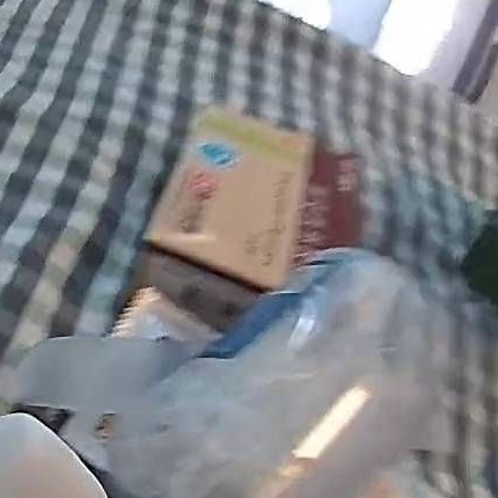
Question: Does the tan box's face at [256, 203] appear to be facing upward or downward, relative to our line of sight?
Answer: upward

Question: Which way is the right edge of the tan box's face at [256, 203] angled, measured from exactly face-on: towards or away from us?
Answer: away from us

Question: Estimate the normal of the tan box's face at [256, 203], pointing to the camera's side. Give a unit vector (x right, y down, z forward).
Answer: x=0.31, y=-0.72, z=-0.62

